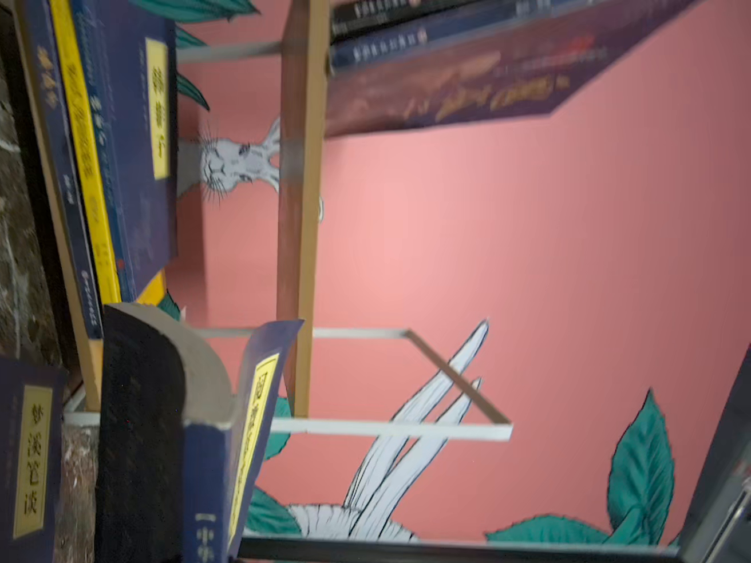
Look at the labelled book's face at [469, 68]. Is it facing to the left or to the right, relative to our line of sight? right
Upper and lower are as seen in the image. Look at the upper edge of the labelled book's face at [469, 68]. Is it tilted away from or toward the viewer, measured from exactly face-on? toward
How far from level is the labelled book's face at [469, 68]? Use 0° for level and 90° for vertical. 85°
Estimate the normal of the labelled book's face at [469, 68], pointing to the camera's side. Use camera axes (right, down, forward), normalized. (0.07, 1.00, 0.04)
